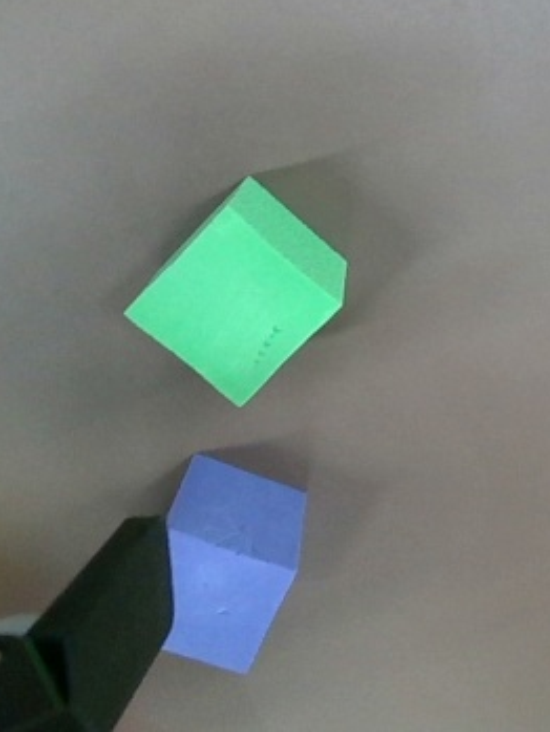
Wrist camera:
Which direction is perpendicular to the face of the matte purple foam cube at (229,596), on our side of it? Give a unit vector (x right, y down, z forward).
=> x=-0.10, y=0.42, z=-0.90
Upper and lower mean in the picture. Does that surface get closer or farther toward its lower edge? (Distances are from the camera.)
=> Farther
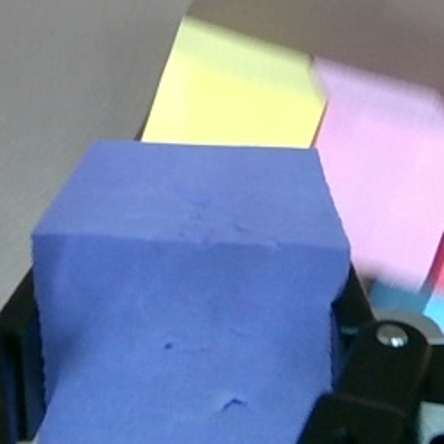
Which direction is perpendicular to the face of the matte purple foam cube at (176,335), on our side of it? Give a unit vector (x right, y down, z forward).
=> x=-0.02, y=0.36, z=-0.93
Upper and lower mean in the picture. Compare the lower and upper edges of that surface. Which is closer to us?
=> Upper
